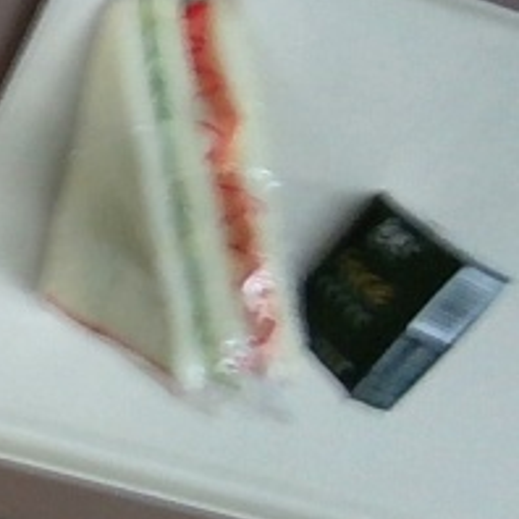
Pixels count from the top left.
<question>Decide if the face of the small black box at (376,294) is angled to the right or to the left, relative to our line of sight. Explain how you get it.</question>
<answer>Normal (right, down, forward): x=-0.65, y=-0.33, z=-0.68
Result: left</answer>
